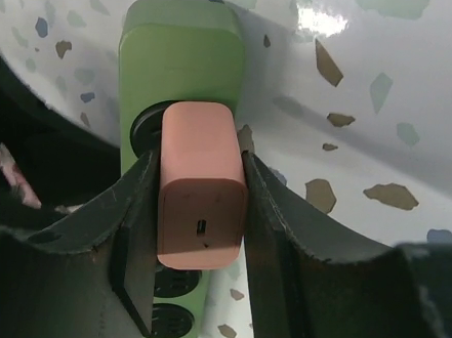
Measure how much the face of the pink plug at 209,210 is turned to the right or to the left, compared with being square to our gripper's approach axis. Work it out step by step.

Normal (right, down, forward): [0.06, 0.62, -0.78]
Fingers: [-0.03, -0.85, 0.53]
Result: 1° right.

